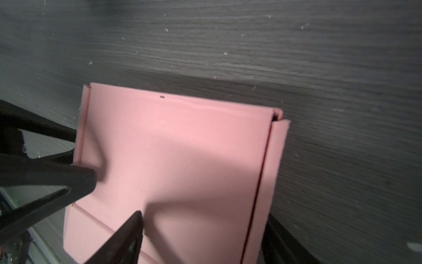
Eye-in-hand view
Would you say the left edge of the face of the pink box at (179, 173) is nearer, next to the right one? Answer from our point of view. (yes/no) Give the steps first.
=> Normal (right, down, forward): (-0.33, -0.03, -0.94)
Result: no
